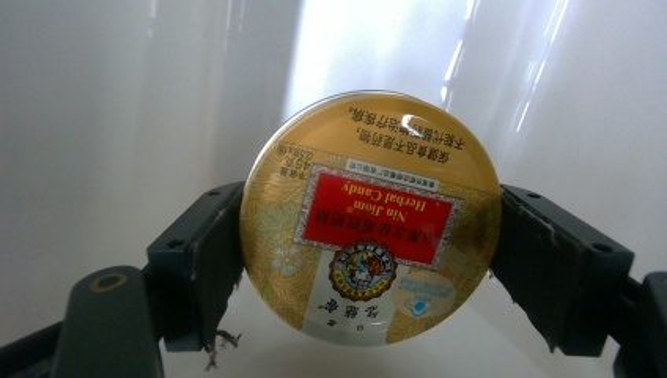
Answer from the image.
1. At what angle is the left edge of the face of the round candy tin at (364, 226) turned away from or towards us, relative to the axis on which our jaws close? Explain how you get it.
Normal (right, down, forward): x=0.03, y=0.24, z=-0.97
Line between the fingertips: x=1.00, y=0.01, z=0.01
Result: 1 degree towards
